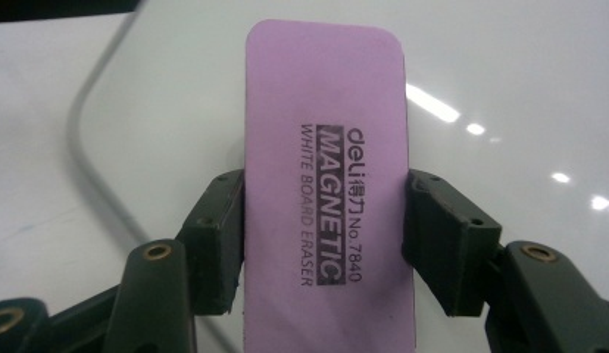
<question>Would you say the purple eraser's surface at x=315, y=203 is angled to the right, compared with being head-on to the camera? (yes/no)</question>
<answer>Yes.</answer>
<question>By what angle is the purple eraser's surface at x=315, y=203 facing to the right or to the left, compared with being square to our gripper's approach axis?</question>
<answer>6 degrees right.</answer>
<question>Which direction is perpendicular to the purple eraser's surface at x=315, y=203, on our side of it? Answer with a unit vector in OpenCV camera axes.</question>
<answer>(0.12, -0.08, -0.99)</answer>
